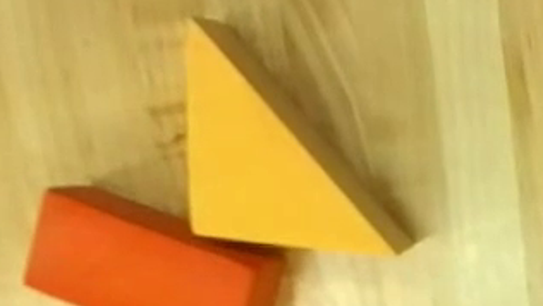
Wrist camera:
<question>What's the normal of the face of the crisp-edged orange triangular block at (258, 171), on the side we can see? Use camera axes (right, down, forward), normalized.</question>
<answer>x=-0.20, y=-0.04, z=-0.98</answer>
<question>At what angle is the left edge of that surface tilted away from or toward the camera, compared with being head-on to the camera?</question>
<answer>away by 12°</answer>
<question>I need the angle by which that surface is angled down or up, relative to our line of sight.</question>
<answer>up by 1°</answer>
